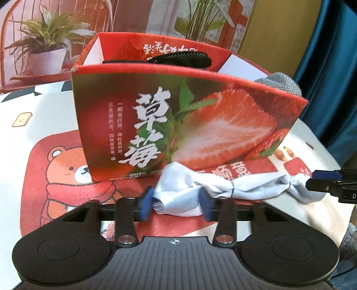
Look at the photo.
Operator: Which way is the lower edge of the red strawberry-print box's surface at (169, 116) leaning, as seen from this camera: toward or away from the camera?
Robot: Away.
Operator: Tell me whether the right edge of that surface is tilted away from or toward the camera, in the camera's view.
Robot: Away.
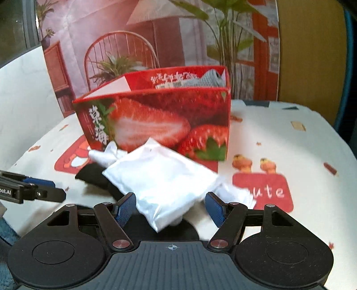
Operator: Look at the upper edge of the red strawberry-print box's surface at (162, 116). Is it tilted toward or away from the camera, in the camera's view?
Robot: Toward.
